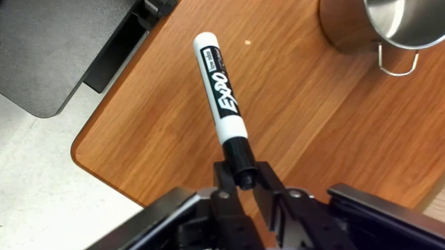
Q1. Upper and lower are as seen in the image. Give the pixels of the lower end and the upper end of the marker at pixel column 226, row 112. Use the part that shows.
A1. column 249, row 188 and column 202, row 32

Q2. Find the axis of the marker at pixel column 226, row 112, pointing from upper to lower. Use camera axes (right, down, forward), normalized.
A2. [0.24, 0.84, -0.48]

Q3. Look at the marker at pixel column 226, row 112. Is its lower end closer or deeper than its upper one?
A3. Closer

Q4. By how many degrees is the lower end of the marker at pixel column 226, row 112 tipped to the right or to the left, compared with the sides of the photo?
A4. 17 degrees right

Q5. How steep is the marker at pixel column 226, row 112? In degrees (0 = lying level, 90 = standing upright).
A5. 38 degrees

